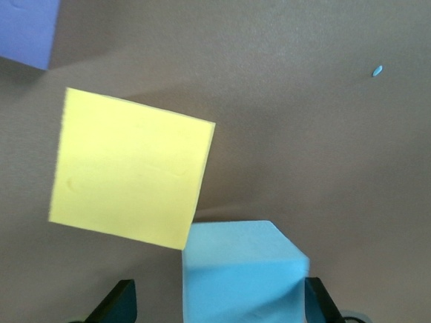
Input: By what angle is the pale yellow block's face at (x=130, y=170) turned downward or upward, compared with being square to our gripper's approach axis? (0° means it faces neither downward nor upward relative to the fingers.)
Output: 4° down
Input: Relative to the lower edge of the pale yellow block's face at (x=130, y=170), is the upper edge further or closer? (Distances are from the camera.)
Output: closer
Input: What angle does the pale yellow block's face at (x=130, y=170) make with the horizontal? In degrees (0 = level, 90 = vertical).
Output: 0°
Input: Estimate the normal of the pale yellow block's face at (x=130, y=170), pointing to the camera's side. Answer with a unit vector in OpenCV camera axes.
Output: [-0.03, 0.13, -0.99]
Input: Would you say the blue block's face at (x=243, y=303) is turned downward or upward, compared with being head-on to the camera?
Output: down
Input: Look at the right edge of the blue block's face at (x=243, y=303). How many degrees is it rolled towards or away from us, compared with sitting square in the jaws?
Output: 10° away
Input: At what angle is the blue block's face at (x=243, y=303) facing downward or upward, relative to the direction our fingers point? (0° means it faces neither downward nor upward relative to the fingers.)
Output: 3° down
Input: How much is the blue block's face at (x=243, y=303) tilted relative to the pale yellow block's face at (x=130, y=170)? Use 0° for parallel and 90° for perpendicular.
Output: 7°
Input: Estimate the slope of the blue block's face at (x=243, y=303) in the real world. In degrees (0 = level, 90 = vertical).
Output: 7°
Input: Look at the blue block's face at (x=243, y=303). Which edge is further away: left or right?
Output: right
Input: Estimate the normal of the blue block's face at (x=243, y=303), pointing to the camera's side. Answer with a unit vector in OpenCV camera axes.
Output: [0.10, 0.10, -0.99]
